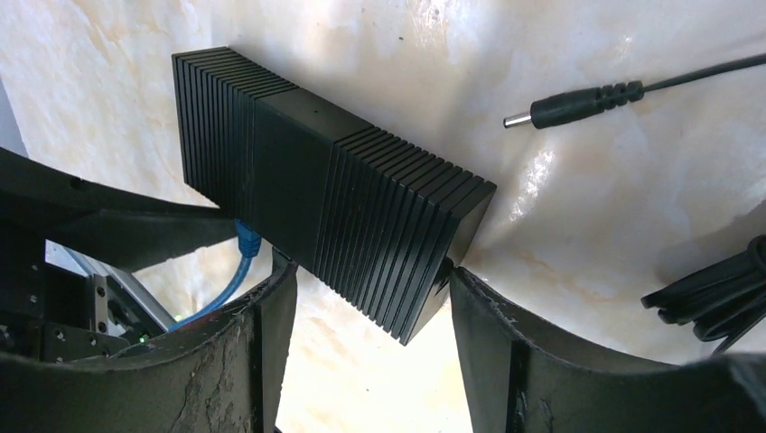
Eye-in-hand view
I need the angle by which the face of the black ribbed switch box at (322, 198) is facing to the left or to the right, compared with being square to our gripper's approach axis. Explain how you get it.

Normal (right, down, forward): [-0.55, 0.36, -0.75]
Fingers: [0.00, -0.76, 0.65]
Result: 36° left

